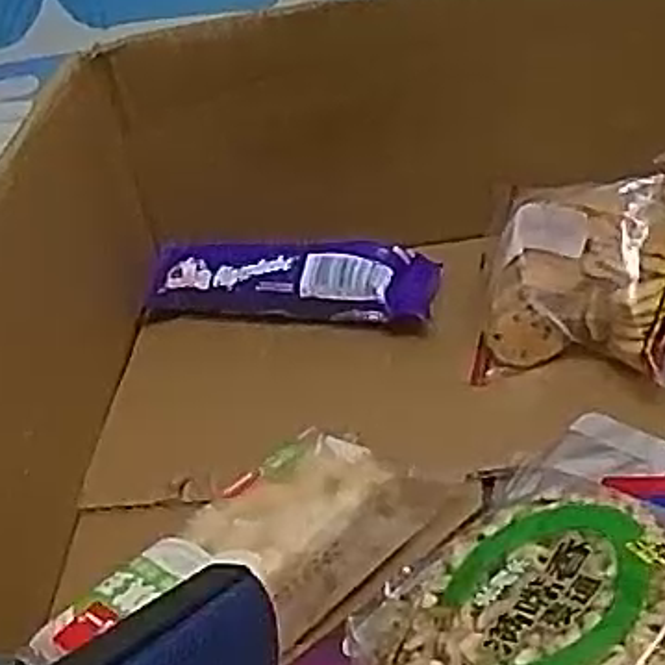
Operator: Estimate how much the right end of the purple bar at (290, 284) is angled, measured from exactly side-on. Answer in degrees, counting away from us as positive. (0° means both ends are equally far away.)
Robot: -29
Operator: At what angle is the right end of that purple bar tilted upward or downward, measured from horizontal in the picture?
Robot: downward by 3°
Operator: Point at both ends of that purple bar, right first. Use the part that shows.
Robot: (439, 292) and (142, 276)
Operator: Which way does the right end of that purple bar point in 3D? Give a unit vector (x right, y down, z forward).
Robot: (0.89, 0.06, -0.45)
